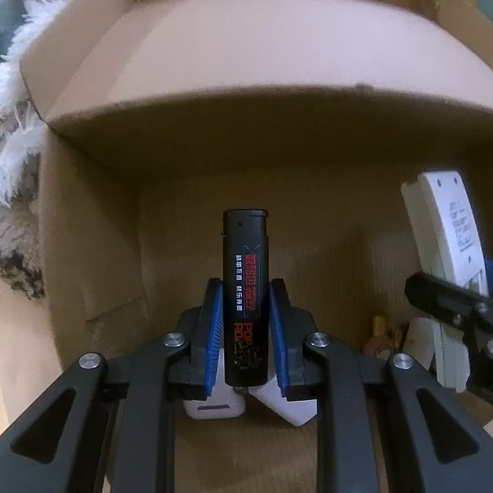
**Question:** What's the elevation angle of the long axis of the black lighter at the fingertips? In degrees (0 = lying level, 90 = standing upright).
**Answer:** 18°

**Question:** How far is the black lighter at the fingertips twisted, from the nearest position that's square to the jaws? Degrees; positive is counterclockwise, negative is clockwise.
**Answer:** 0

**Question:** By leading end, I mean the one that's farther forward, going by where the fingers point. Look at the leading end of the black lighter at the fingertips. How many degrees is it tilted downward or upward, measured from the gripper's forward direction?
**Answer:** up by 62°

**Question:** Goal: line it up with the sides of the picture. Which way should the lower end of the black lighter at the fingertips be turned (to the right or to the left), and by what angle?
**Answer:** 0°

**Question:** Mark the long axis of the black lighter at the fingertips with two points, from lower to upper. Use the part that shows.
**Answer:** column 244, row 387 and column 245, row 209

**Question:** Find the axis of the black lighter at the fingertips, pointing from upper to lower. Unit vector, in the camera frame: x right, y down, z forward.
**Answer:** [-0.01, 1.00, -0.10]

